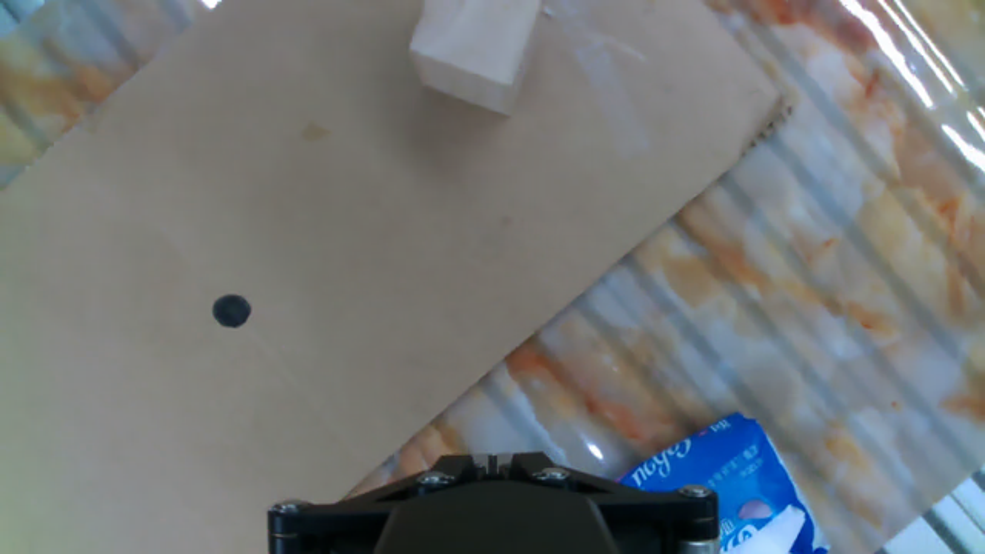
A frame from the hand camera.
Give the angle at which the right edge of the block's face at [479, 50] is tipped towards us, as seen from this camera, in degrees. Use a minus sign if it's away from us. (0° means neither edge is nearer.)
2

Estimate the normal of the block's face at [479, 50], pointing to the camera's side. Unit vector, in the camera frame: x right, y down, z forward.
[-0.02, -0.03, -1.00]

